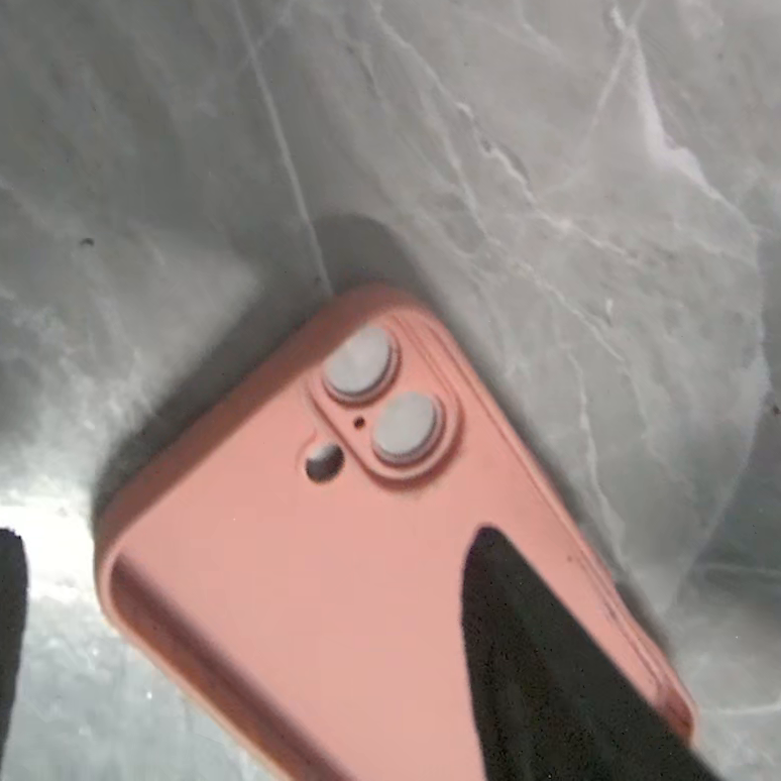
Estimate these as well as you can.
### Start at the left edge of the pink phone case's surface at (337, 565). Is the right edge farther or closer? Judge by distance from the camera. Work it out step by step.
Normal (right, down, forward): x=0.46, y=0.43, z=-0.77
Result: Farther.

